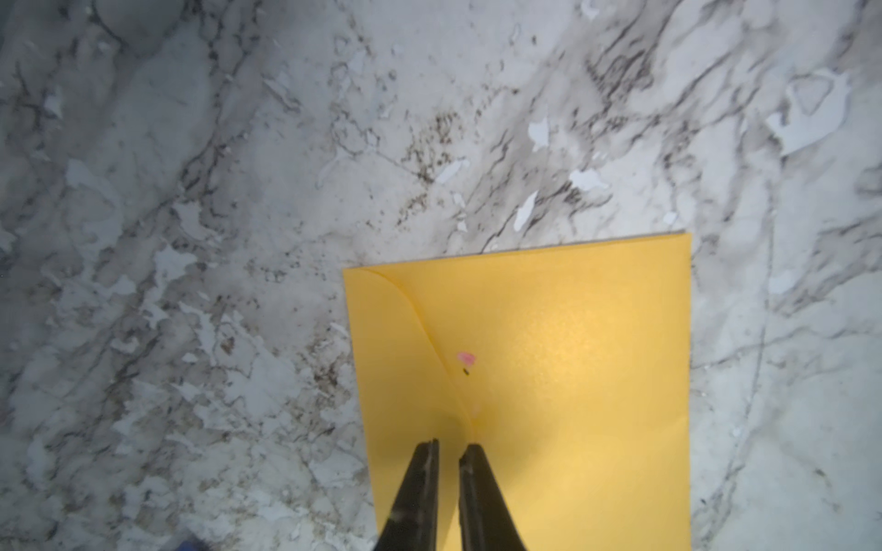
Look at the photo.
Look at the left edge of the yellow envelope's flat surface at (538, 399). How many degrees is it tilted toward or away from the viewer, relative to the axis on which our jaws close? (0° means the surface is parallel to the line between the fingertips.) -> 0°
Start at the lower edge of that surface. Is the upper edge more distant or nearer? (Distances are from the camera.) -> Nearer
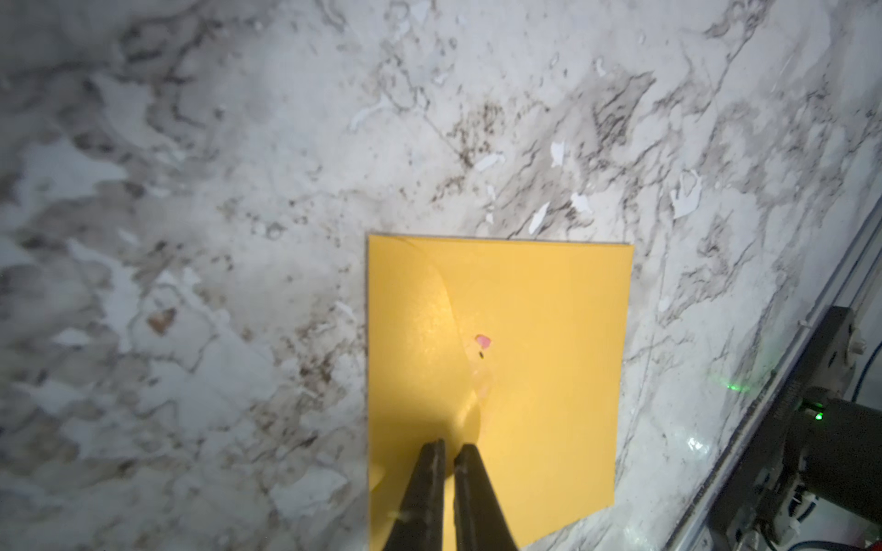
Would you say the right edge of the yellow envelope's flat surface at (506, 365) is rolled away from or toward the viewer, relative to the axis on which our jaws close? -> Away from the viewer
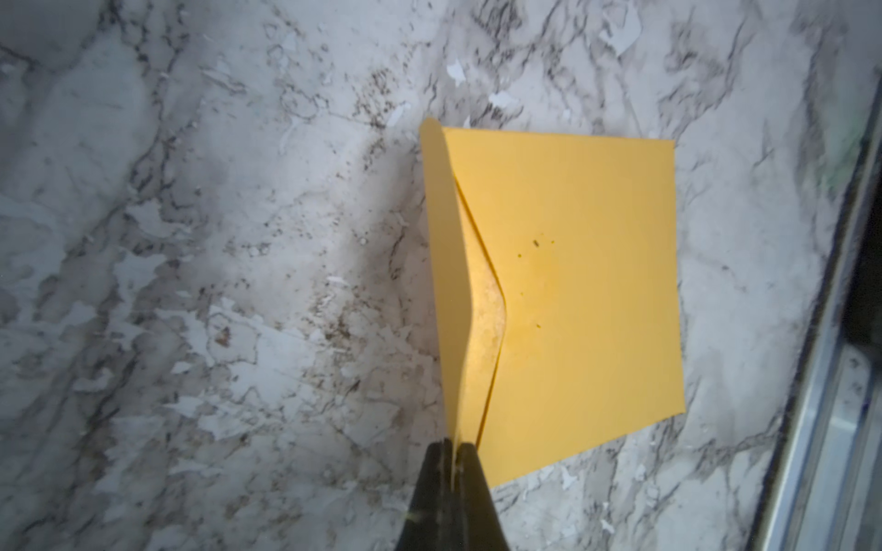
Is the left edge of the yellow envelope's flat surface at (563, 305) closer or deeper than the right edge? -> Closer
